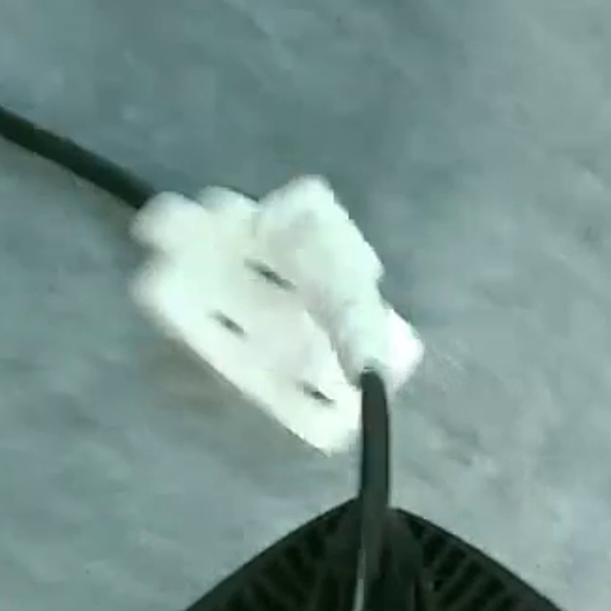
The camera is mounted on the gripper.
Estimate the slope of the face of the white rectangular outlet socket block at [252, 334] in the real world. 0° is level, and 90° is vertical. 2 deg
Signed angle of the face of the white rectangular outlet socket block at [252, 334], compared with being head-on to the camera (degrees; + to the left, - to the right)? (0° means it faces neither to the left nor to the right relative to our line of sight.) 10
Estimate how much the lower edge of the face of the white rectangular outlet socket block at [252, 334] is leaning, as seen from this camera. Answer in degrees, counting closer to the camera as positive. -2
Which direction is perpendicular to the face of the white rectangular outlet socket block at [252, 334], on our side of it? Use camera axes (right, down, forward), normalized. x=-0.11, y=0.00, z=-0.99
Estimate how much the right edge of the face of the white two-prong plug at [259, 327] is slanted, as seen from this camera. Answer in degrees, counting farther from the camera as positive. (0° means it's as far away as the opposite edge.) -9
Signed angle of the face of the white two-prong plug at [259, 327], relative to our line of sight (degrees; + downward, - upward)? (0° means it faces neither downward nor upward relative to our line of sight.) 2
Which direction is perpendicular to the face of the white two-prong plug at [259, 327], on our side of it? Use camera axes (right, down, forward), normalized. x=-0.11, y=0.01, z=-0.99
